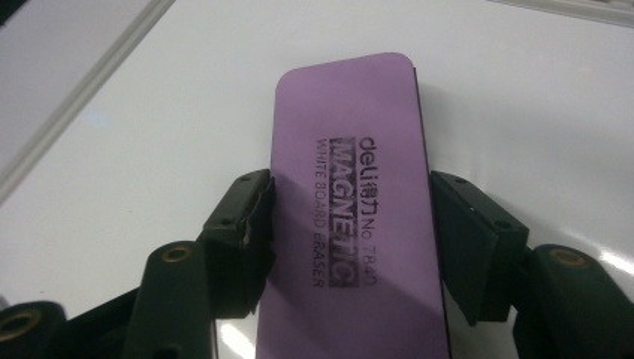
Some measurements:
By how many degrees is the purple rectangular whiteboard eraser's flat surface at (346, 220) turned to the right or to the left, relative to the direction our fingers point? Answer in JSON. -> {"direction": "left", "degrees": 20}
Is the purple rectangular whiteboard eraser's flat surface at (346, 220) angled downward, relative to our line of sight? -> Nope
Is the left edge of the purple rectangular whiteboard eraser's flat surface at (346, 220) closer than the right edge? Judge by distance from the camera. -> Nope
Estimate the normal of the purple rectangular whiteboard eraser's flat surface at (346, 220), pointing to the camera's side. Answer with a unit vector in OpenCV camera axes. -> (-0.26, -0.32, -0.91)
